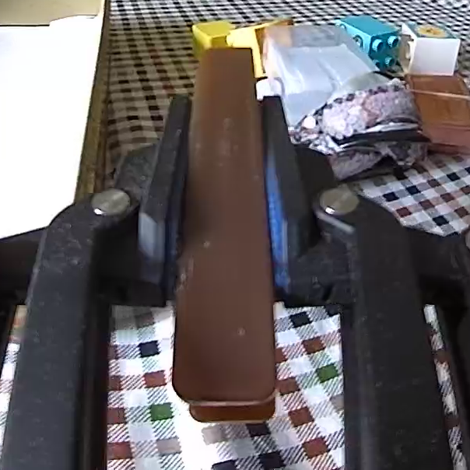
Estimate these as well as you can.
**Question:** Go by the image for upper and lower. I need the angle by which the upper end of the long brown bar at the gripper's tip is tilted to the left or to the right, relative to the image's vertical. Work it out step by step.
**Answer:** Ends: upper [222, 48]; lower [225, 421]
Result: 0 degrees

